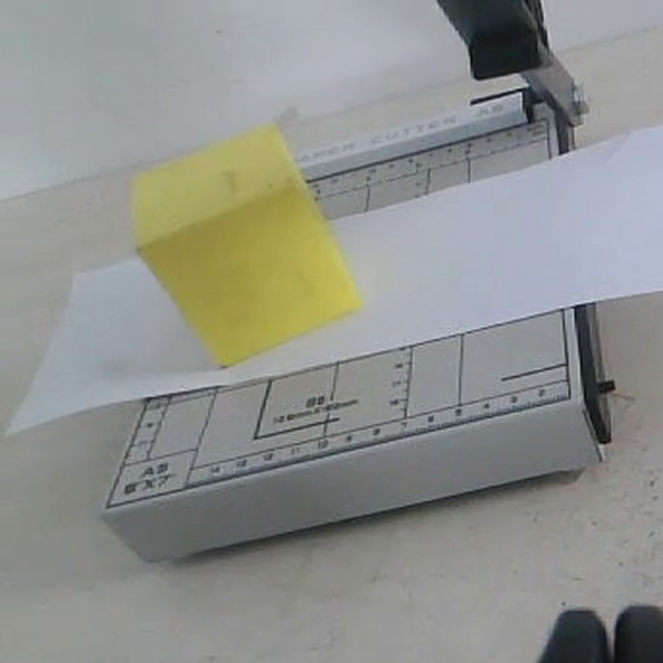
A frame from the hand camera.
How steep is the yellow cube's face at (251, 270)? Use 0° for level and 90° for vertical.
90°.
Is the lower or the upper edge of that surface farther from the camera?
The lower edge.
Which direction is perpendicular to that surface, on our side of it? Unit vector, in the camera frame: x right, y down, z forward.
x=0.17, y=0.52, z=-0.84
